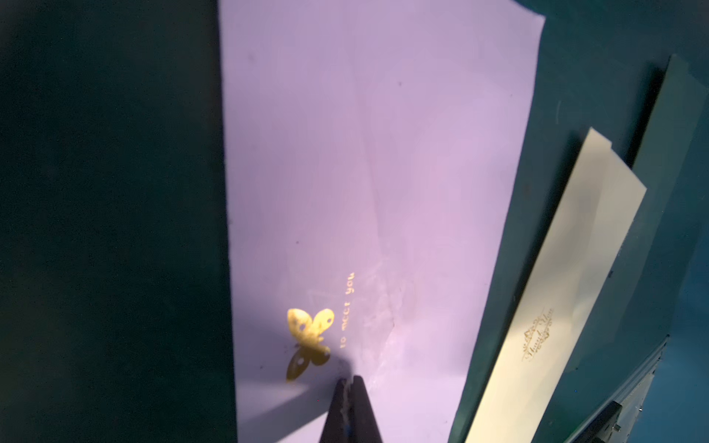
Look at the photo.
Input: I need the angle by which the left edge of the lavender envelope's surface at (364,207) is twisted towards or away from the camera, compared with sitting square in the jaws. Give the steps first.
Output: Normal (right, down, forward): x=0.46, y=0.22, z=-0.86
Line between the fingertips: x=1.00, y=0.00, z=0.01
Result: Towards by 27°.
